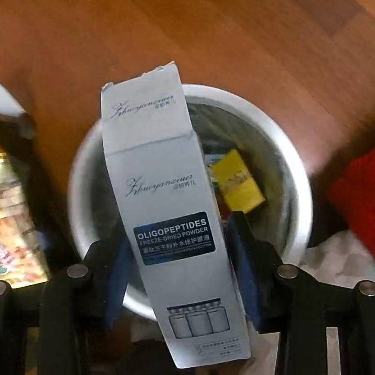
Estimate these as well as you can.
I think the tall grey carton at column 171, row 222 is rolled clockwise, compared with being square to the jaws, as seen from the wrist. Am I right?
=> no
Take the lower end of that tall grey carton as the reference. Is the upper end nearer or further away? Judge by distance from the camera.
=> nearer
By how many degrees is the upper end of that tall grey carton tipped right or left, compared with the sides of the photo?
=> 15° left
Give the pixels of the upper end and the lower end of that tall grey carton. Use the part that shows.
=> column 134, row 71 and column 215, row 368
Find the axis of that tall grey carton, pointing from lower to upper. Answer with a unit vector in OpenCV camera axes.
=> x=-0.25, y=-0.96, z=-0.10
